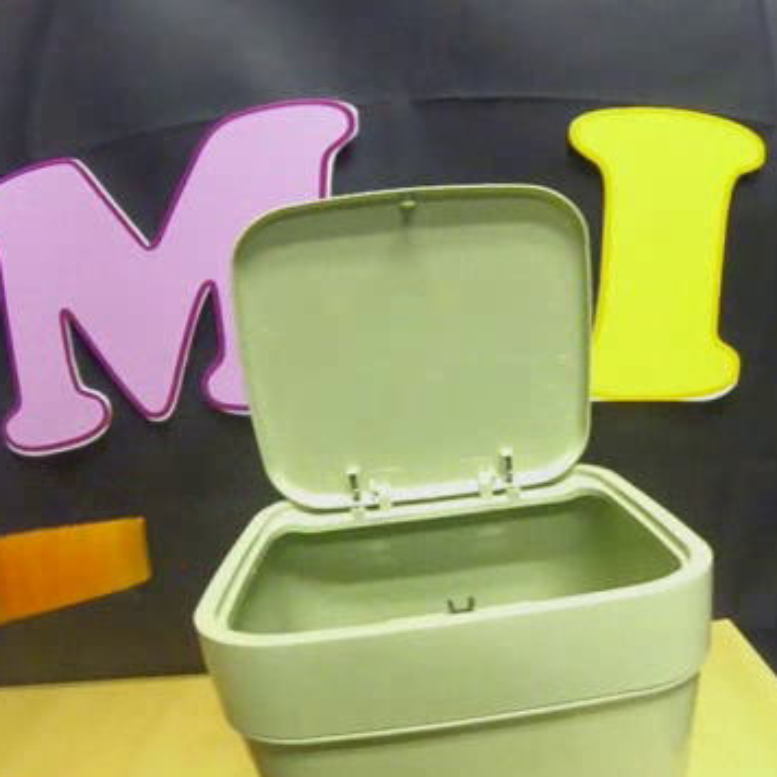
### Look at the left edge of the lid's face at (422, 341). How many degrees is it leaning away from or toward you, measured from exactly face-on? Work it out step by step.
Normal (right, down, forward): (0.02, 0.22, -0.98)
Result: toward by 4 degrees

